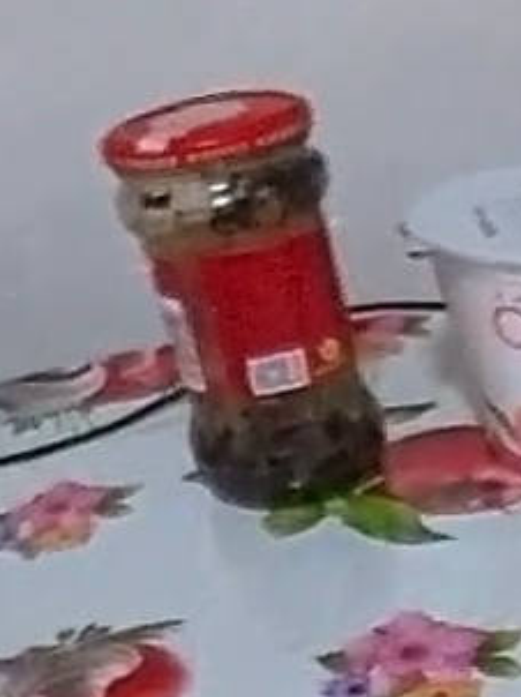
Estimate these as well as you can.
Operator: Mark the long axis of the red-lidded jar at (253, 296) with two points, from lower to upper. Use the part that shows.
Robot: (295, 502) and (206, 93)
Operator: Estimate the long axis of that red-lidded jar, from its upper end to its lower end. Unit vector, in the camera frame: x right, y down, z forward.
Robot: (0.17, 0.91, 0.38)
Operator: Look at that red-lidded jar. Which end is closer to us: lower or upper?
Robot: The upper end
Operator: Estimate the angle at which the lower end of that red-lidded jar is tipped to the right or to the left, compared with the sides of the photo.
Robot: To the right by 12 deg
